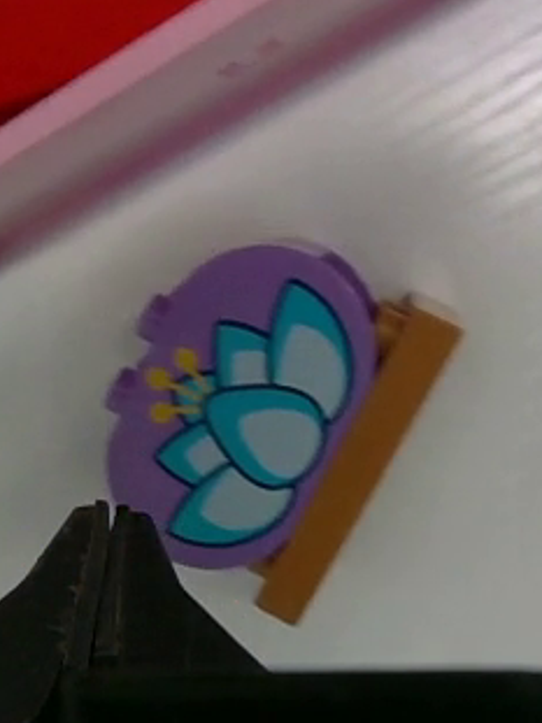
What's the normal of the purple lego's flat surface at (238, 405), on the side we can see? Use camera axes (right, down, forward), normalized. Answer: [-0.14, 0.15, -0.98]
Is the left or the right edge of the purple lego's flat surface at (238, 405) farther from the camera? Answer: left
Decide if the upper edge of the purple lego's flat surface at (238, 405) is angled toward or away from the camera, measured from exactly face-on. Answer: toward
